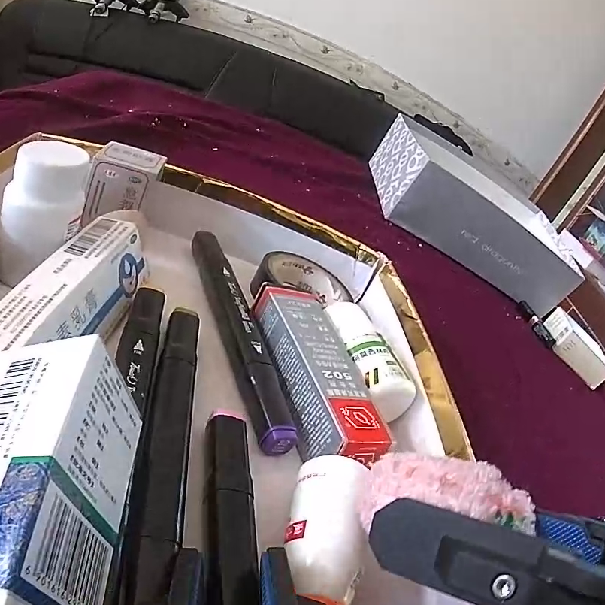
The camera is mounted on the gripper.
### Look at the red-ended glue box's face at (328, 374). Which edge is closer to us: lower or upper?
The lower edge

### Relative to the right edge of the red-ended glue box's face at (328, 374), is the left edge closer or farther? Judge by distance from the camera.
Closer

